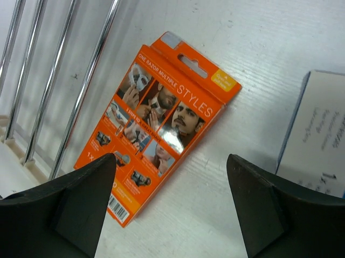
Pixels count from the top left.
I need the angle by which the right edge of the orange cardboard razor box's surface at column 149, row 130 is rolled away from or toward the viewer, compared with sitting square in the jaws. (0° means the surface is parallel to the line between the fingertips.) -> 26° toward.
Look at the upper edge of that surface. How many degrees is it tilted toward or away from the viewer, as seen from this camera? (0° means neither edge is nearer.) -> 8° toward.
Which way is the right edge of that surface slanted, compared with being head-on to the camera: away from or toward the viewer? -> Toward.
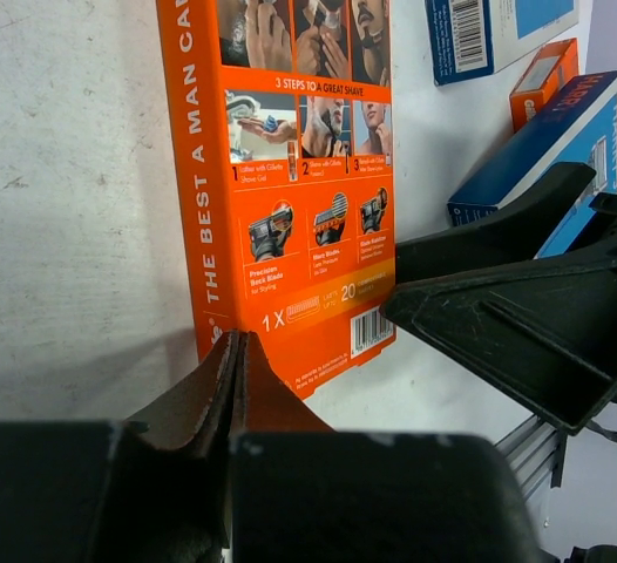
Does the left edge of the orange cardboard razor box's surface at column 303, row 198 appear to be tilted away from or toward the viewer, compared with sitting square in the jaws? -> Toward.
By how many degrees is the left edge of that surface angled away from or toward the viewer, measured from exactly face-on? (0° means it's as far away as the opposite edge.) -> 49° toward.
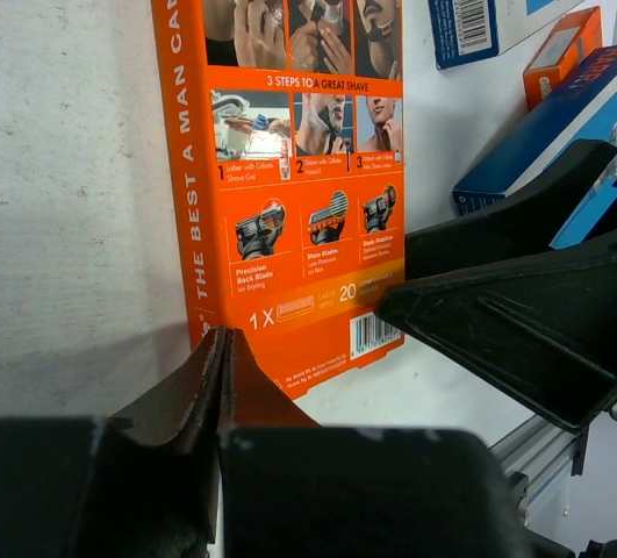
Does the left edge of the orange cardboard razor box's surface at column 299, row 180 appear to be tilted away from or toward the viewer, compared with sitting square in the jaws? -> Toward.
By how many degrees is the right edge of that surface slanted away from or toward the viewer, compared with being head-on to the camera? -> 43° away.
